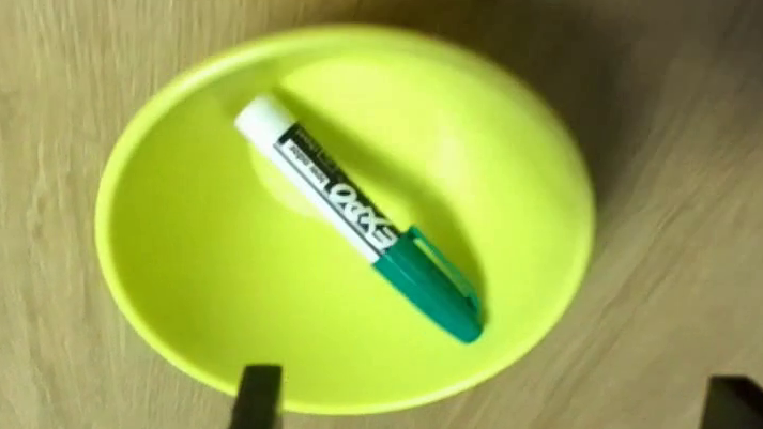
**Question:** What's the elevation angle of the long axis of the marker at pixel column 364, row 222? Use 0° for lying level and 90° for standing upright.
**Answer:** 23°

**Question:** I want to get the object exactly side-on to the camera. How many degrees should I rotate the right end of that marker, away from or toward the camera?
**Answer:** Turn it toward the camera by 5°

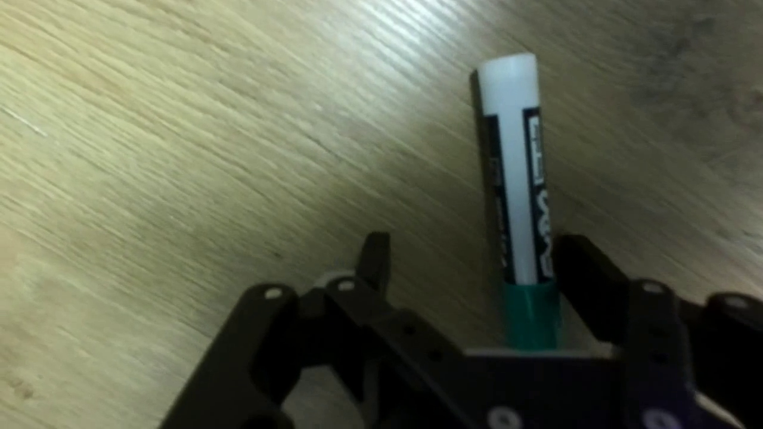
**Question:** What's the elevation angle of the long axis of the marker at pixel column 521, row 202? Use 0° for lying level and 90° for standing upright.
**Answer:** 3°

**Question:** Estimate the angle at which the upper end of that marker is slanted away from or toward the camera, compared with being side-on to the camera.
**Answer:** Toward the camera by 8°

